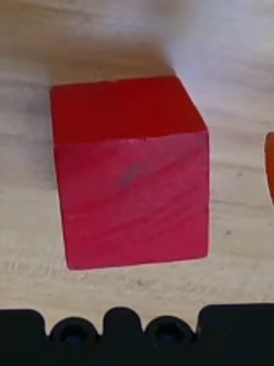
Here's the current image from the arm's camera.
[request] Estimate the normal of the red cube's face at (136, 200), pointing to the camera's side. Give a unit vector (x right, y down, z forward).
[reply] x=0.15, y=0.47, z=-0.87
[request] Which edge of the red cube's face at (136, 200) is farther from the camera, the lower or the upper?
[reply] lower
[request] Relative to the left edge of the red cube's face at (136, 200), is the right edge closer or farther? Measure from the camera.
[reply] farther
